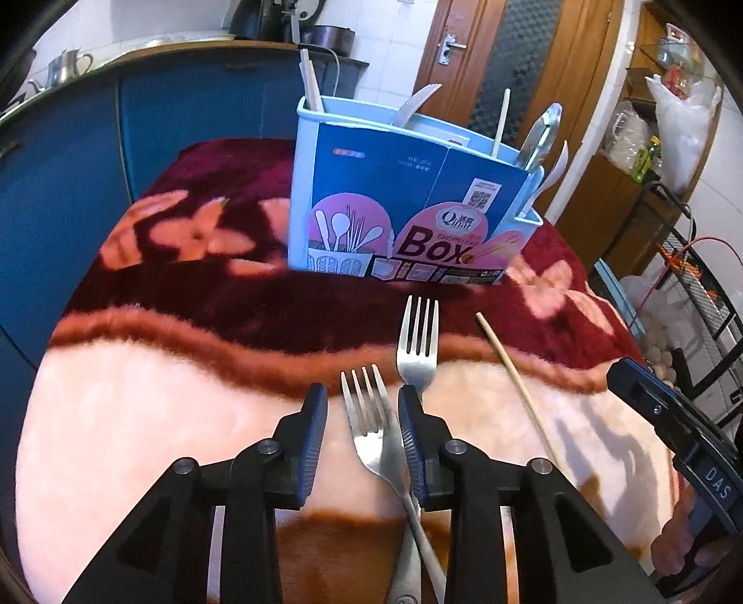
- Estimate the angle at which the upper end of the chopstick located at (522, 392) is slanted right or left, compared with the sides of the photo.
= 27 degrees left
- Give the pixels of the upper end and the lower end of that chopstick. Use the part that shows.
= (477, 312) and (560, 473)
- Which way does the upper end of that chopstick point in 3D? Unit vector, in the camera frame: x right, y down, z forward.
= [-0.33, -0.76, 0.56]
